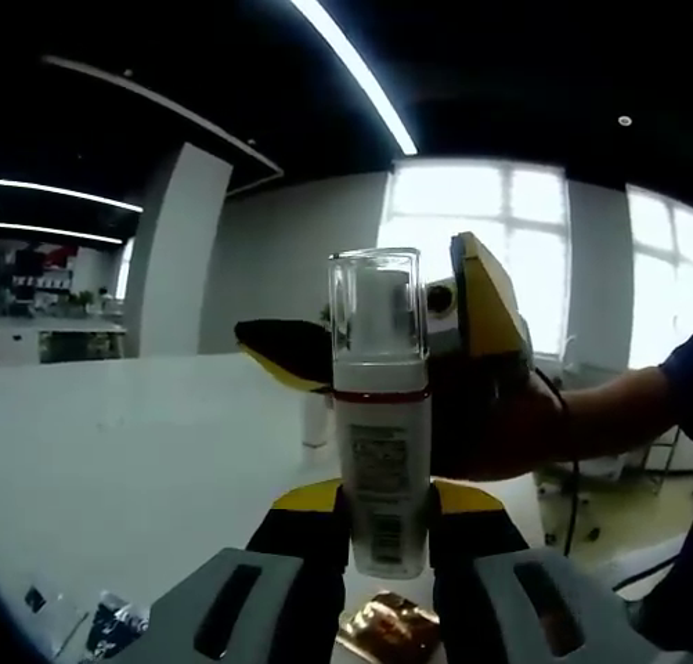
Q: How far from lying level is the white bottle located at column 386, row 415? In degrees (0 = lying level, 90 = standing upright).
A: 80°
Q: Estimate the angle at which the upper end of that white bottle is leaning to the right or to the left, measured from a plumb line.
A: 9° to the left
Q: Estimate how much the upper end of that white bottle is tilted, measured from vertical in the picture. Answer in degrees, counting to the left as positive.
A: 2
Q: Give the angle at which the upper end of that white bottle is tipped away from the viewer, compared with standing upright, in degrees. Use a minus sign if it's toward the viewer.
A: -2
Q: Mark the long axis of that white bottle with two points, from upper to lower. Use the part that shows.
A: column 379, row 249 and column 392, row 578
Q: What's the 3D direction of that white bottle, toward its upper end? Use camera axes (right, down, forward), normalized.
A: [-0.05, -1.00, -0.04]
